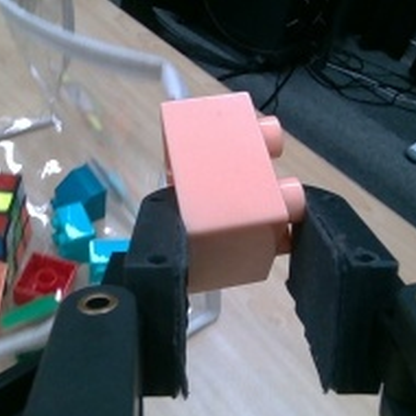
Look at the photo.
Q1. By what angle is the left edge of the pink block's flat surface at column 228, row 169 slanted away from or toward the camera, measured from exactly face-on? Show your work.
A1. Normal (right, down, forward): [0.02, -0.41, -0.91]
Result: 4 degrees toward

